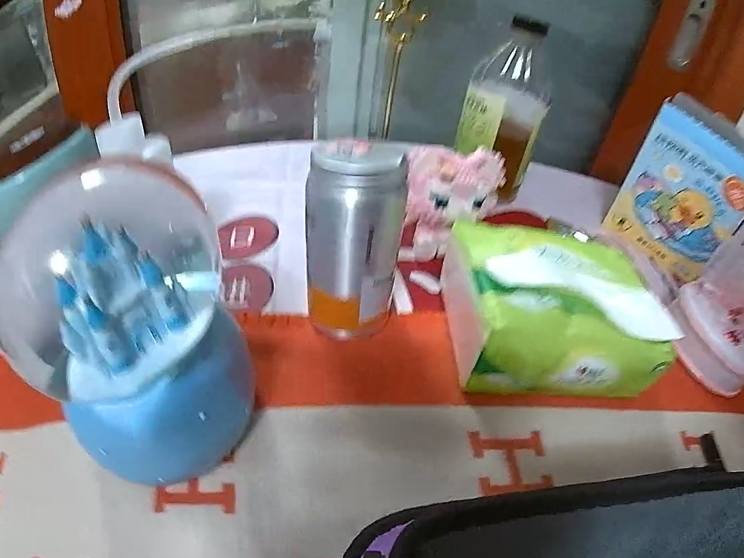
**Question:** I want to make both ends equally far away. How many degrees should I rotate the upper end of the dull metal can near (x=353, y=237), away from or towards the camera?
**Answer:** turn it 28° away from the camera

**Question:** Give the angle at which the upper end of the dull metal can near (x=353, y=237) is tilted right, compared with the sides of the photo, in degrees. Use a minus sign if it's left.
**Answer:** 3

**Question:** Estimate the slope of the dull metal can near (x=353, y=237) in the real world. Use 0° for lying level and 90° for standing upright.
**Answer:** 80°

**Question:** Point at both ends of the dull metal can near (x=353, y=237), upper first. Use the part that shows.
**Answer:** (x=358, y=139) and (x=349, y=337)

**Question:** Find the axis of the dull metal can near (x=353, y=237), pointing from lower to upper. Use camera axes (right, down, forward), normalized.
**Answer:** [0.06, -0.85, -0.53]

